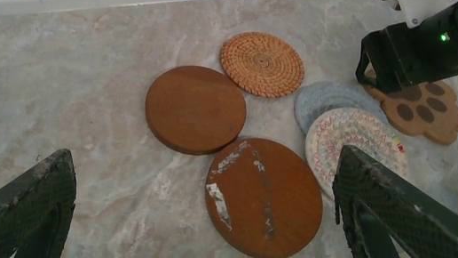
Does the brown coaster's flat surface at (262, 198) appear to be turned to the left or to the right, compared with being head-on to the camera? right
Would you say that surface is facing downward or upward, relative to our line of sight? up
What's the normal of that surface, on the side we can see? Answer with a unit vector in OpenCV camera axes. (0.19, -0.50, -0.84)
